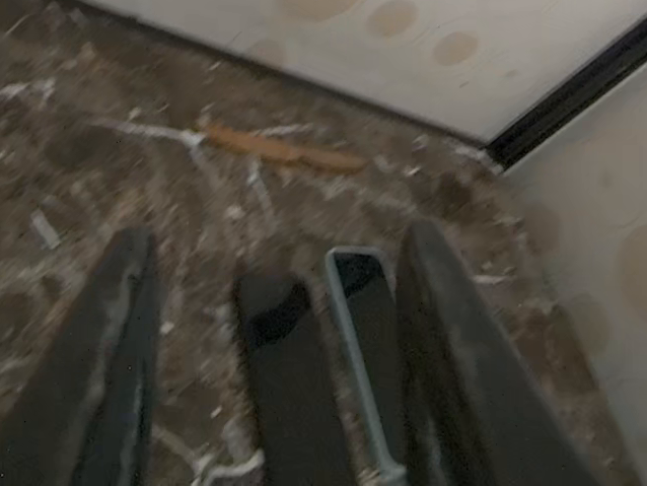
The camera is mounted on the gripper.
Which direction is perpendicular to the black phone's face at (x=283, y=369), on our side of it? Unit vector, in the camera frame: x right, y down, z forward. [0.66, -0.43, -0.61]
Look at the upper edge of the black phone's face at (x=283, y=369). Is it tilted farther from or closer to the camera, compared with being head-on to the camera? farther from the camera
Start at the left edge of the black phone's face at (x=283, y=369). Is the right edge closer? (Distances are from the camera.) no
